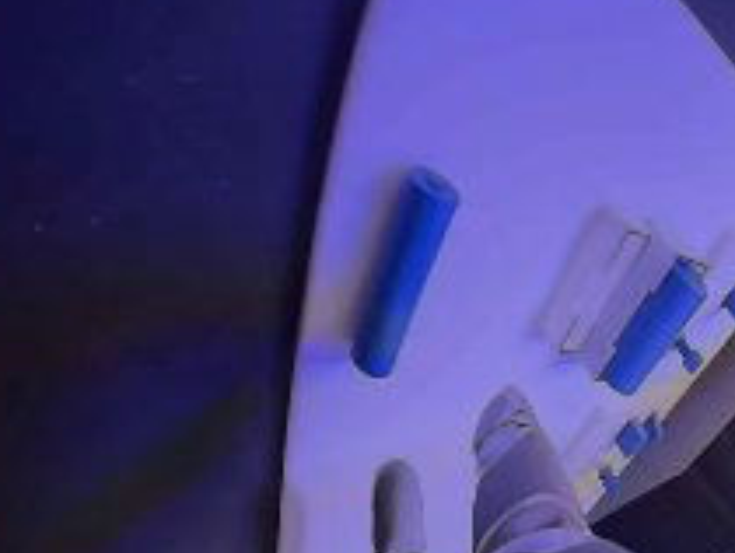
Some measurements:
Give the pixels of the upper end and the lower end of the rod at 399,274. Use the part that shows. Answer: 438,175 and 365,374
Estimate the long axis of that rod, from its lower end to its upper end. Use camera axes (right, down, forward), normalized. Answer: [0.32, -0.83, -0.46]
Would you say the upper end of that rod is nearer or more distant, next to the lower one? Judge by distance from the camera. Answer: Nearer.
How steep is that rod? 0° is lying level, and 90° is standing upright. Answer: 1 degree.
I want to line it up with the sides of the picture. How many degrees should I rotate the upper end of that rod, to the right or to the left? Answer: Turn it left by 20 degrees.
